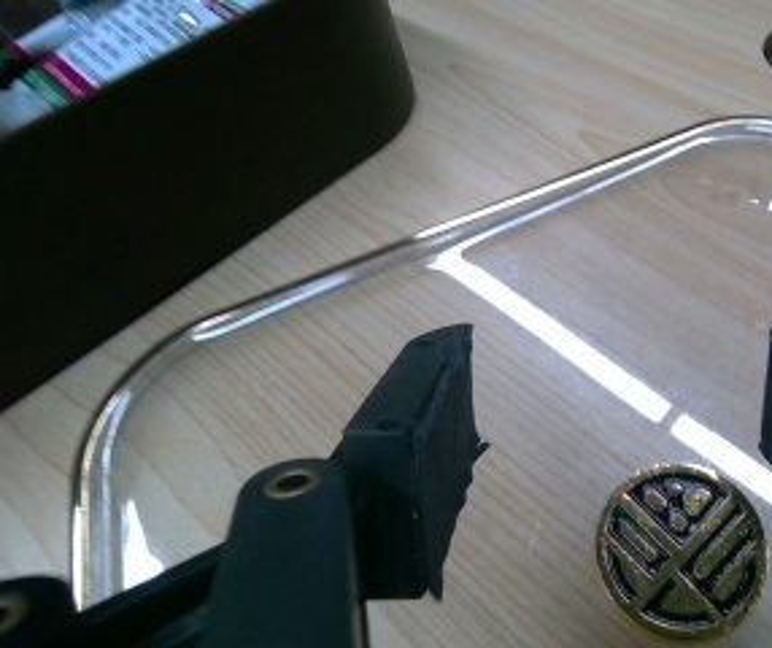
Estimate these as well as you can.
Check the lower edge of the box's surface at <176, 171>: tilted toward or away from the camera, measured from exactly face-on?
away
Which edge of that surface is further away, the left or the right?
right
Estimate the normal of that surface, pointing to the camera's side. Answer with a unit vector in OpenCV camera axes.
[0.61, 0.53, -0.59]
